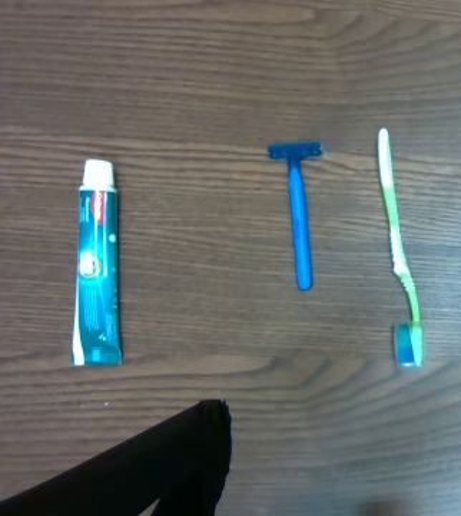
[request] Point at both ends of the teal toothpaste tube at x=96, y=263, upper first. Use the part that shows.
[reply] x=98, y=160 and x=95, y=366
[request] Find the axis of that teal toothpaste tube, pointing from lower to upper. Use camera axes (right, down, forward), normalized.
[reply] (0.01, -1.00, 0.02)
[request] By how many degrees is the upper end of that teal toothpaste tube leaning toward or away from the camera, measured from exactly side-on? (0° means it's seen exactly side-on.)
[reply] 1 degree away
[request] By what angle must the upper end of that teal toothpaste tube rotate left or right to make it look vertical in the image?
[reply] Turn it 1 degree left
